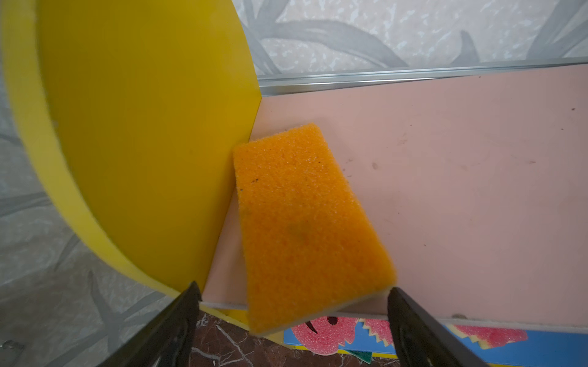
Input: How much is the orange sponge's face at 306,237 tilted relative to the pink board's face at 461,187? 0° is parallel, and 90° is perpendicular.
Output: 4 deg
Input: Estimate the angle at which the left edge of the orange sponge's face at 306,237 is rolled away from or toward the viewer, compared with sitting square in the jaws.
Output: away by 7 deg
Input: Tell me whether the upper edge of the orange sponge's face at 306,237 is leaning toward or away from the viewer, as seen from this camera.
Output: away
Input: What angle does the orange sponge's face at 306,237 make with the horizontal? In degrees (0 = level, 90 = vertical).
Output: 4 deg
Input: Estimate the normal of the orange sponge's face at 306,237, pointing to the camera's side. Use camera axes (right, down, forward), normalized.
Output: [-0.11, -0.58, -0.81]
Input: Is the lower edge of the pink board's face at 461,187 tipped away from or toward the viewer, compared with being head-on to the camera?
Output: toward
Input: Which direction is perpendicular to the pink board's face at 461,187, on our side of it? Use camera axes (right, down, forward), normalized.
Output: [-0.14, -0.63, -0.77]
